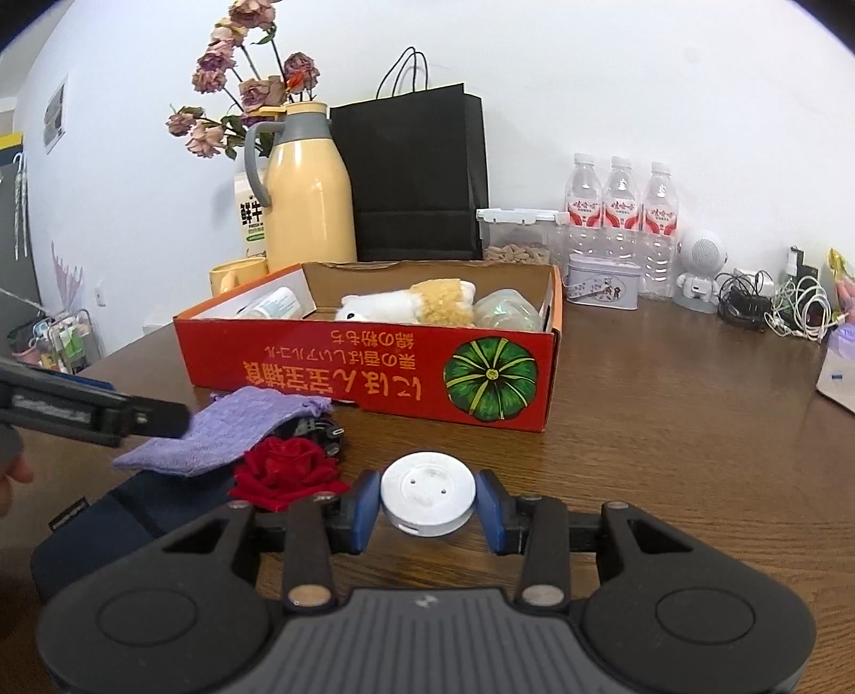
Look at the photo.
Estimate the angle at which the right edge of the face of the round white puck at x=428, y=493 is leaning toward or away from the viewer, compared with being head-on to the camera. toward the viewer by 2°
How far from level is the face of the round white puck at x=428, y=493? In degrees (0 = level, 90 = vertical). 7°
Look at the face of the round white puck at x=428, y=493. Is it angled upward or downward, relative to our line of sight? upward
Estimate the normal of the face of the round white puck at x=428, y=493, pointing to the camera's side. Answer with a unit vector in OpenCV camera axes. x=-0.02, y=-0.88, z=-0.47
